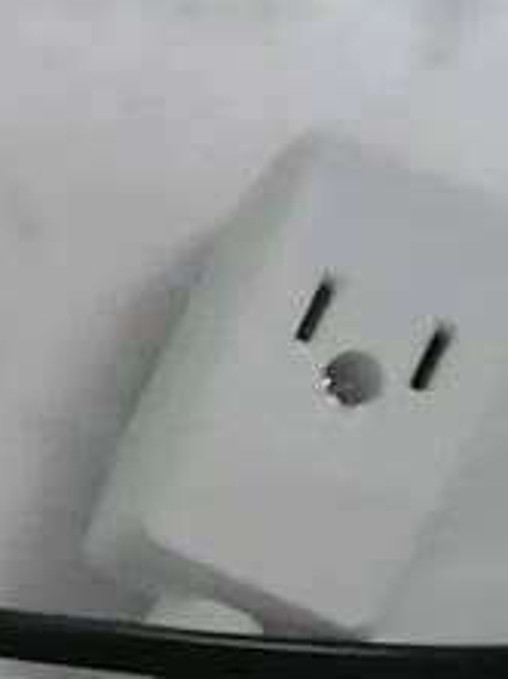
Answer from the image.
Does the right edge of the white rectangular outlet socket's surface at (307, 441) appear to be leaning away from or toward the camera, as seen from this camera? Away
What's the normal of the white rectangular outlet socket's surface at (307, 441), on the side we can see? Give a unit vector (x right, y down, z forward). (0.32, -0.19, -0.93)
